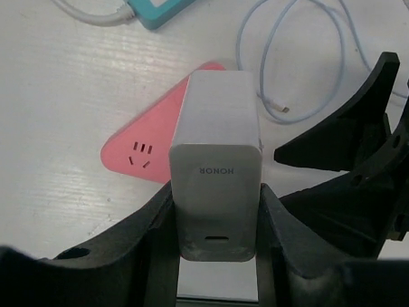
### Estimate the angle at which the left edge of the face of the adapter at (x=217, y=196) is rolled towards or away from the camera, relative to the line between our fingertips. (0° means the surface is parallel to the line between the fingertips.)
3 deg towards

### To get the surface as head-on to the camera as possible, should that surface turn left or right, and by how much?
0 deg

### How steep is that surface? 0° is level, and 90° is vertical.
27 deg

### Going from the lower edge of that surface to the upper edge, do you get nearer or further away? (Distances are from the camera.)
nearer

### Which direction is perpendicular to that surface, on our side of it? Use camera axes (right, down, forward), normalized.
(-0.03, 0.55, -0.84)

